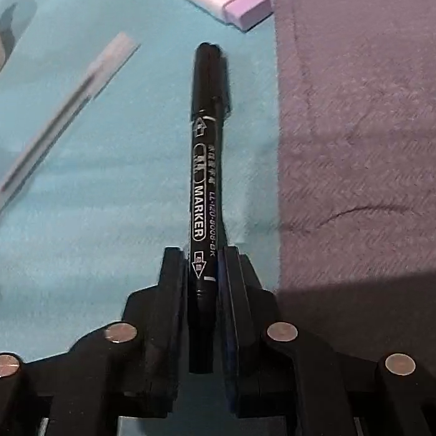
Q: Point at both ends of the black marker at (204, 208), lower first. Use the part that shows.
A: (200, 372) and (208, 43)
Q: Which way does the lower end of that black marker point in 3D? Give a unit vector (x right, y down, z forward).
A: [-0.01, 0.94, -0.33]
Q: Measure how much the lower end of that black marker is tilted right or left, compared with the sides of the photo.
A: 1° left
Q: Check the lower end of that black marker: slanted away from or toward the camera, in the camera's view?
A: Toward the camera
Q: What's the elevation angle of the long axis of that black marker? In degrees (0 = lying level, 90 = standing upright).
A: 1°
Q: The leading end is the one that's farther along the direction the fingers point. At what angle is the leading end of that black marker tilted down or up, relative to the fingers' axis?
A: 47° up
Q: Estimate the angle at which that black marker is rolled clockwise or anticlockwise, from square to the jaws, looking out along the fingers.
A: 2° clockwise
